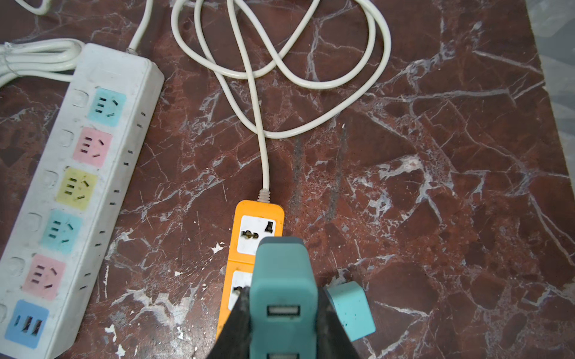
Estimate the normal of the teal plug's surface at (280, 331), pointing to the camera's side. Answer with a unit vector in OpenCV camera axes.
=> x=0.04, y=0.06, z=-1.00
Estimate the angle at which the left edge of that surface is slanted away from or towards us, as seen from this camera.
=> 1 deg towards
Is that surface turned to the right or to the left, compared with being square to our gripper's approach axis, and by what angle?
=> 0 deg
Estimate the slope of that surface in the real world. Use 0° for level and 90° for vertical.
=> 10 deg
